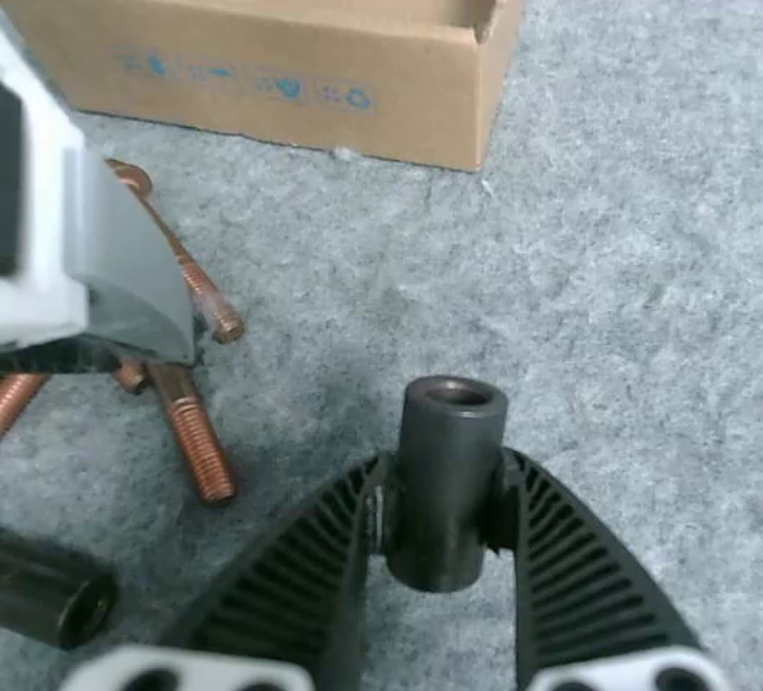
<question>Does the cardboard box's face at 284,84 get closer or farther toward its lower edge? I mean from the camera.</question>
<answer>farther</answer>
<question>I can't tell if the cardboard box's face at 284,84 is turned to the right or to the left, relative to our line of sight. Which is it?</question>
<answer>to the left</answer>
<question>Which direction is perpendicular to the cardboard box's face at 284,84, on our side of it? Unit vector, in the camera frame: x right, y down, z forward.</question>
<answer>x=-0.27, y=0.87, z=-0.42</answer>
